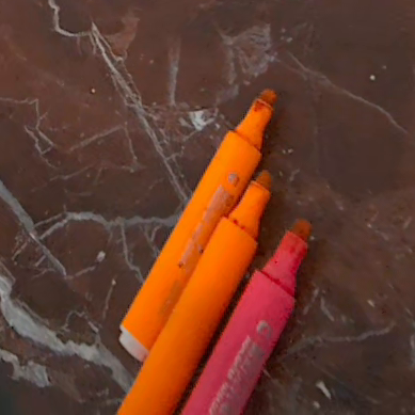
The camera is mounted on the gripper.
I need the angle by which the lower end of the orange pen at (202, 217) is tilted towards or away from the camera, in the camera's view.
Towards by 7 degrees.
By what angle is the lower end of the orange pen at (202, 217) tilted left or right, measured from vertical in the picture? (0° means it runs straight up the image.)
Left by 30 degrees.
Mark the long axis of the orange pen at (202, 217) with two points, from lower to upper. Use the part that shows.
(125, 349) and (274, 92)
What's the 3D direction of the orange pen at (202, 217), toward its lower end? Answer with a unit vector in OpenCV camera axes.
[-0.56, 0.82, -0.13]
